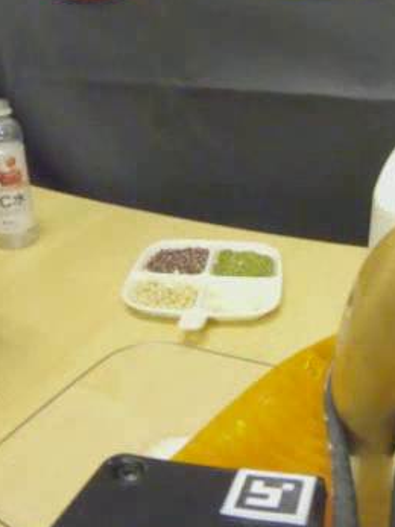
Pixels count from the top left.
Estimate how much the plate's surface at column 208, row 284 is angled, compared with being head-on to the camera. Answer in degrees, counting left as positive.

5

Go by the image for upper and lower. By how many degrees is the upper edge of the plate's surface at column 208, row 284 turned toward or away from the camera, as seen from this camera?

57° away from the camera

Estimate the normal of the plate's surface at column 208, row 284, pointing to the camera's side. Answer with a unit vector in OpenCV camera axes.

(-0.05, -0.86, -0.50)

